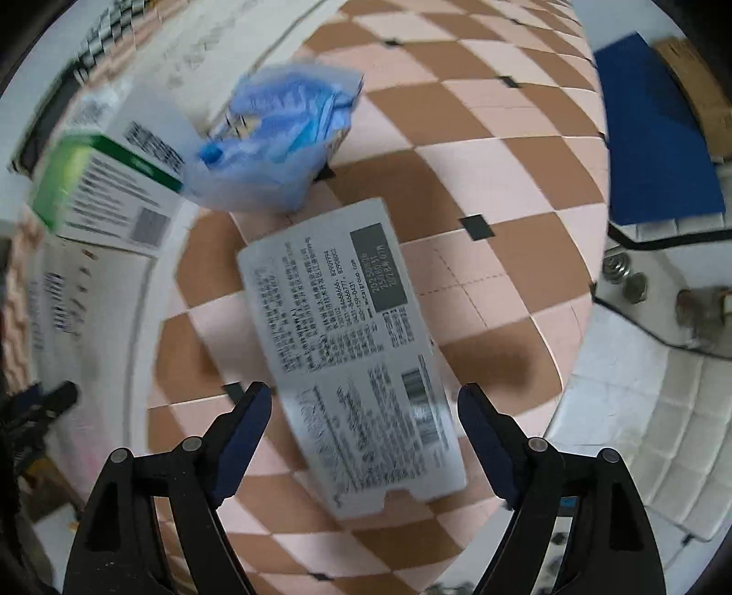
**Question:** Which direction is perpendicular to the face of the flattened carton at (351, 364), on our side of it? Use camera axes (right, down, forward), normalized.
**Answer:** x=-0.04, y=0.00, z=-1.00

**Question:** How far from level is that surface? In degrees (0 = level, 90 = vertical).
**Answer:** 2 degrees

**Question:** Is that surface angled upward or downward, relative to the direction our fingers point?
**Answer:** up

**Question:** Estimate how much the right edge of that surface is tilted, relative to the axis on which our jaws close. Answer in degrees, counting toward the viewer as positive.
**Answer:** 3

